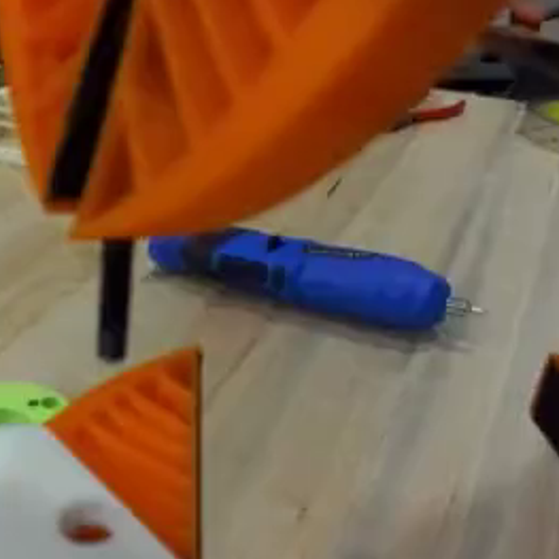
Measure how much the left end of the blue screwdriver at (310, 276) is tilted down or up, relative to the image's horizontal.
12° up
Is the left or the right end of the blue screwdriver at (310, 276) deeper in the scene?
The left end
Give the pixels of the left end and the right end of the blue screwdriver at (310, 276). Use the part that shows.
(149, 242) and (481, 312)
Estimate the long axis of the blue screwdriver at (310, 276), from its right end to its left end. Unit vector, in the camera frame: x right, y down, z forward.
(-0.93, -0.21, 0.30)
